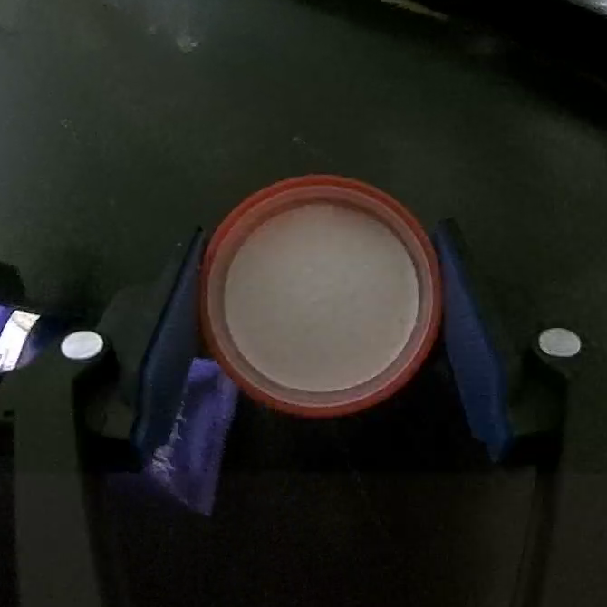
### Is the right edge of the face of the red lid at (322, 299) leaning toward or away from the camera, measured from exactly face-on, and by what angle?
Toward by 3°

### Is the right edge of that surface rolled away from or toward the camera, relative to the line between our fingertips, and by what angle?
Toward by 3°

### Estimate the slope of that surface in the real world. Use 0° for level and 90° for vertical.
9°

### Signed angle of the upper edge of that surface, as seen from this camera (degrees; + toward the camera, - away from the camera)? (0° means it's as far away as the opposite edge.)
-1

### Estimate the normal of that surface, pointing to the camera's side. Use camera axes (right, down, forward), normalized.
[-0.08, -0.02, -1.00]

